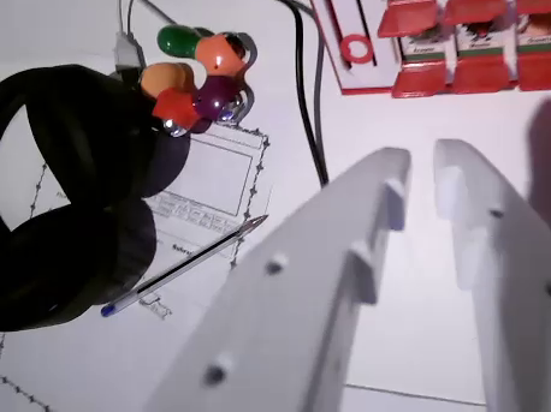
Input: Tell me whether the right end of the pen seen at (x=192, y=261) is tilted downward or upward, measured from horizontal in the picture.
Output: Up.
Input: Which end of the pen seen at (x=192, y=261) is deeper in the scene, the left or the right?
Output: Left.
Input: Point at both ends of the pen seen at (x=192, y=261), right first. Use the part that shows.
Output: (x=267, y=215) and (x=102, y=315)
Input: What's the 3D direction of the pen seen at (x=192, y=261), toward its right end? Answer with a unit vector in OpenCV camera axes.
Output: (0.75, -0.44, -0.50)
